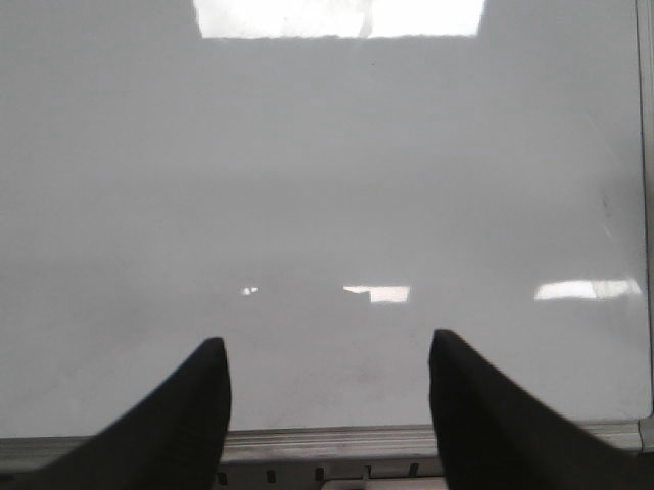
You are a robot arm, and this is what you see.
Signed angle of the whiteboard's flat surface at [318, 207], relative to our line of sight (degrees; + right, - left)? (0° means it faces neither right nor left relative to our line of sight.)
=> 2
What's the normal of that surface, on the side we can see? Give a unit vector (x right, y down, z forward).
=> [0.05, -0.01, -1.00]
